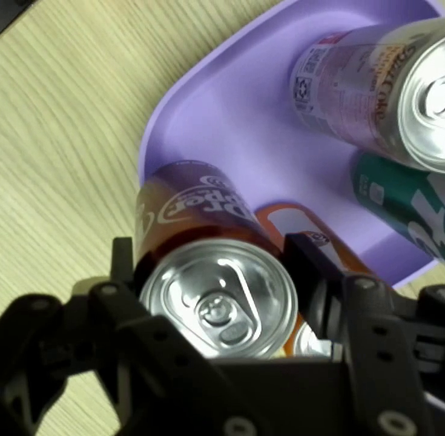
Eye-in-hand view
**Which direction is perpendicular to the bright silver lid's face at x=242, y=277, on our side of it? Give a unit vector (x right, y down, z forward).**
(0.15, 0.23, -0.96)

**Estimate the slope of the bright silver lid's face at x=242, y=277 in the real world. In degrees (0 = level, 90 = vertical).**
8 deg.

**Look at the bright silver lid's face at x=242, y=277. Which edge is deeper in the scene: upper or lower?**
The lower edge.

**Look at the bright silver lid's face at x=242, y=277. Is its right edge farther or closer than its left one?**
Farther.

